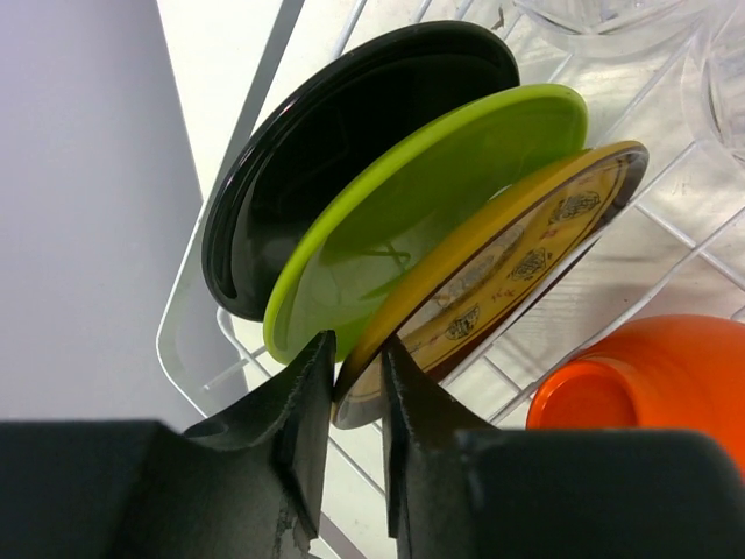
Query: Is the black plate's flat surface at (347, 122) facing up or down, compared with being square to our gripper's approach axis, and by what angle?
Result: 3° down
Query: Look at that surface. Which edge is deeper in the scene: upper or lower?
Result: lower
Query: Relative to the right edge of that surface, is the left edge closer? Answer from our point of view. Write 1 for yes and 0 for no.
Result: 1
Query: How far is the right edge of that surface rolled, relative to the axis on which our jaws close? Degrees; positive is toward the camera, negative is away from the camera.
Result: -26
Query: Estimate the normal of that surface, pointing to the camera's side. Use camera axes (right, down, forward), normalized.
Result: (0.43, 0.70, -0.58)
